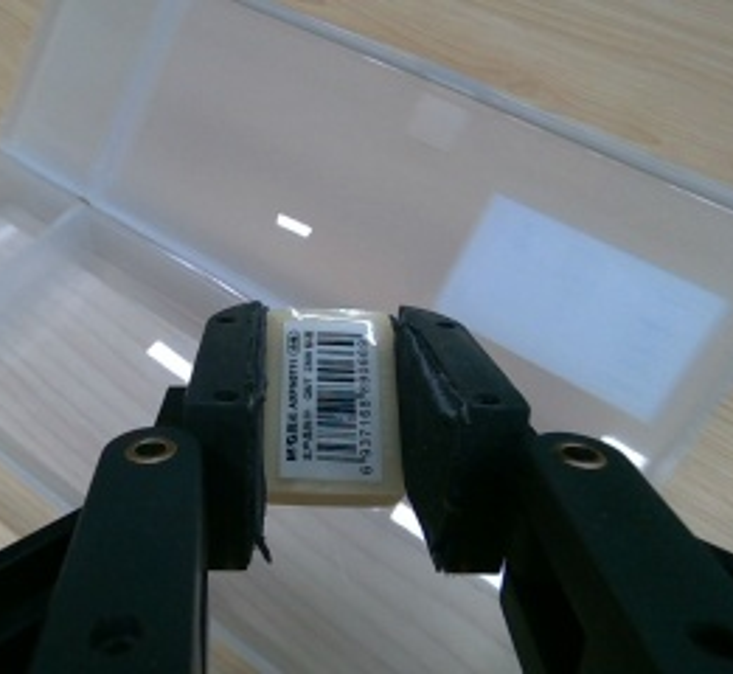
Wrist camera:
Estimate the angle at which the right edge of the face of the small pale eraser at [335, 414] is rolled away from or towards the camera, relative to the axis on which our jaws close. 5 degrees away
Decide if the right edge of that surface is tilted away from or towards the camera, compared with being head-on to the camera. away
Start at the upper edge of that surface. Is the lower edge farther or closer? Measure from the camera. closer
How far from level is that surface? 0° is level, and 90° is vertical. 6 degrees
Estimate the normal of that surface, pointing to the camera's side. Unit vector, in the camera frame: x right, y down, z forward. (0.21, -0.49, -0.85)
